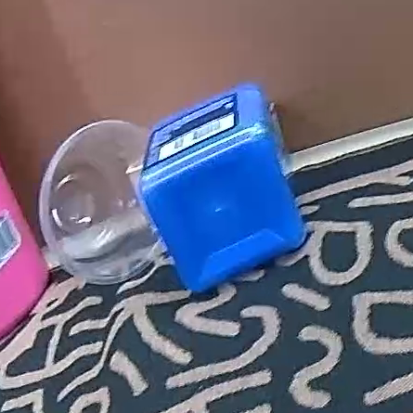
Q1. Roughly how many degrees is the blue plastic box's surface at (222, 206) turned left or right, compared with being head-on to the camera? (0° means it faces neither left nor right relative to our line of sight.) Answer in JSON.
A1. {"direction": "right", "degrees": 4}

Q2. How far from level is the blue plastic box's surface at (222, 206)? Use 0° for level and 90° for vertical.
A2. 90 degrees

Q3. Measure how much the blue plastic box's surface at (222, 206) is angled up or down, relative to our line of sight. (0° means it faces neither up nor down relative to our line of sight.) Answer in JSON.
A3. {"direction": "down", "degrees": 27}

